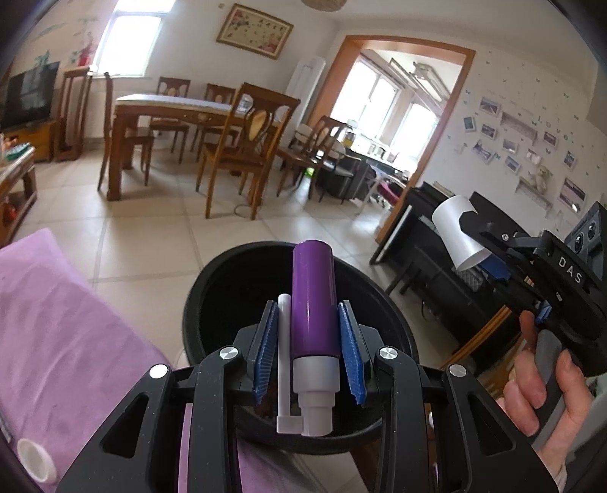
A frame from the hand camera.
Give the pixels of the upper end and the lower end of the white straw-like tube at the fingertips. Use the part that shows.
(284, 293) and (286, 433)

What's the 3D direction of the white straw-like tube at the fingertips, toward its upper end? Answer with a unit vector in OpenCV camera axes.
[-0.04, -0.81, 0.59]

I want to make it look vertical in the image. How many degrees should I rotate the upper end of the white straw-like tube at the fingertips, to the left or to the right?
Turn it to the right by 1 deg

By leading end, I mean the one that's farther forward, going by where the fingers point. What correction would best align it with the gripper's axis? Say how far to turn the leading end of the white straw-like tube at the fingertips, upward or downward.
Turn it downward by 41 deg

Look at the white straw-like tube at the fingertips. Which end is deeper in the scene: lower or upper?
The upper end

